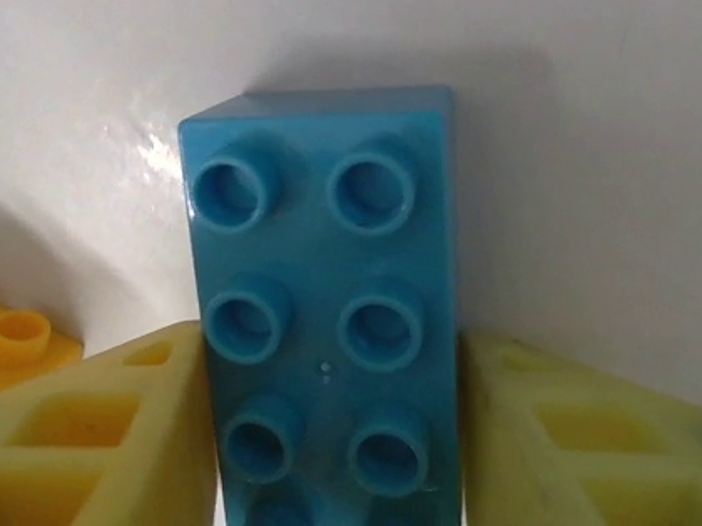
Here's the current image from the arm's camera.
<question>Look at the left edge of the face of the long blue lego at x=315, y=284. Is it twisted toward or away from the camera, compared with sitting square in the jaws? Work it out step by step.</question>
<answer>Normal (right, down, forward): x=-0.16, y=0.37, z=-0.91
Line between the fingertips: x=1.00, y=0.00, z=0.02
Result: away from the camera</answer>
